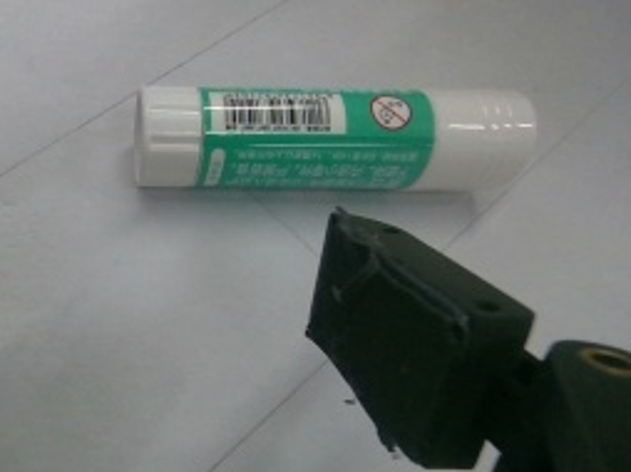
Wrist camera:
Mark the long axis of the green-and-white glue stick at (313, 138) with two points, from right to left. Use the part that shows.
(533, 148) and (135, 130)
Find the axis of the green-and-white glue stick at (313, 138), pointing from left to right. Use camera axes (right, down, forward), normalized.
[0.92, 0.06, 0.39]
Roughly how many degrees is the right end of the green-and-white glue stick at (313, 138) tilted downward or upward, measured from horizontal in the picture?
3 degrees downward
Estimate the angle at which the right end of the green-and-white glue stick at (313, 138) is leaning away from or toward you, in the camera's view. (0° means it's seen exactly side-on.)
24 degrees away from me
